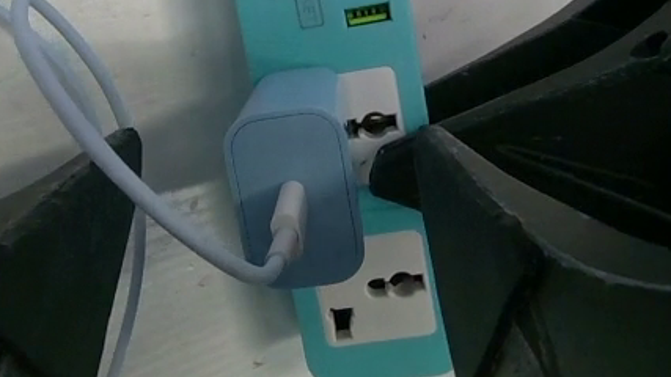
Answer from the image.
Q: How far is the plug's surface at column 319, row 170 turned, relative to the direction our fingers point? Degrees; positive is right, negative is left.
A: 0
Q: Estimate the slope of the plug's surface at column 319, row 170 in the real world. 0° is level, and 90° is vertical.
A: 38 deg.
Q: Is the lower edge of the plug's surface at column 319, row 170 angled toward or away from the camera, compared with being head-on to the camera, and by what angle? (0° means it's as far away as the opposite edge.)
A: 22 deg away.
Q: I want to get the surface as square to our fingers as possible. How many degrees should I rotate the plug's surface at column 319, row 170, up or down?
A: Turn it 39 deg down.
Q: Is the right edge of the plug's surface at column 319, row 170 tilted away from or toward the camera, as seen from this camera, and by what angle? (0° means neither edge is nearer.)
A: 2 deg away.
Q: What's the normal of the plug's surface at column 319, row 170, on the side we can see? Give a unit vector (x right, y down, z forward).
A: [0.05, 0.40, -0.92]
